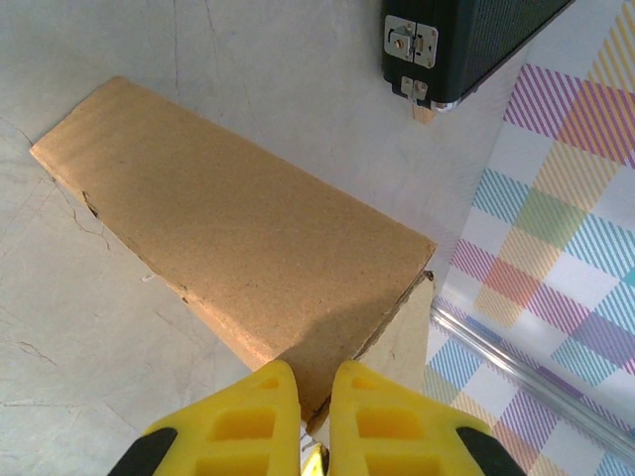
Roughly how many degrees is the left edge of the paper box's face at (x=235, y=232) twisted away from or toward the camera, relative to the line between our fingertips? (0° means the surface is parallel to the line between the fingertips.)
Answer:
Away by 11°
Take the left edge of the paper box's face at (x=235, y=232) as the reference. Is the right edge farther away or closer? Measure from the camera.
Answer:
Closer
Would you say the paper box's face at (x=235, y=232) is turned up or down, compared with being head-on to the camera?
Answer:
Up
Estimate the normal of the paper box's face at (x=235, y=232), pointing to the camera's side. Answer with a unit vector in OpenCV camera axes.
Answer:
x=-0.19, y=-0.49, z=-0.85
